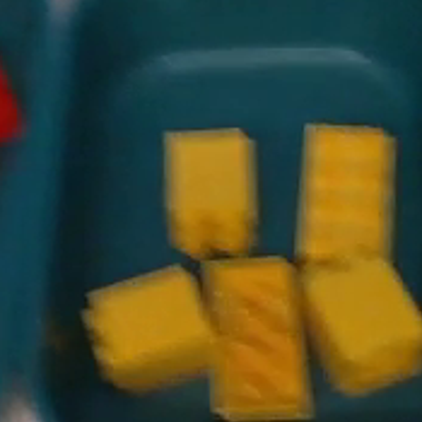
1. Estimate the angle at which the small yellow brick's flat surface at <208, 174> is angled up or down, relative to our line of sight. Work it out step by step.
Normal (right, down, forward): [-0.02, -0.51, -0.86]
Result: 33° up
